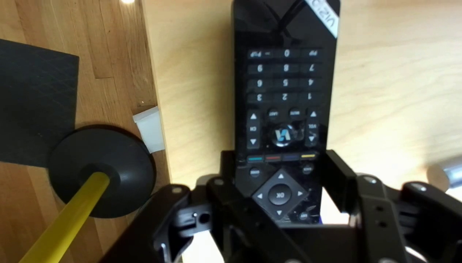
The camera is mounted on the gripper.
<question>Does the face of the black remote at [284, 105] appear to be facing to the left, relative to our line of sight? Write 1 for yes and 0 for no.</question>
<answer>0</answer>
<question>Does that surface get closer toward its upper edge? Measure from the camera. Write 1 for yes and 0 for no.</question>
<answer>1</answer>
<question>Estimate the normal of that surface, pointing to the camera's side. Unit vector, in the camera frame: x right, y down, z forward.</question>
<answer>x=0.10, y=0.24, z=-0.97</answer>
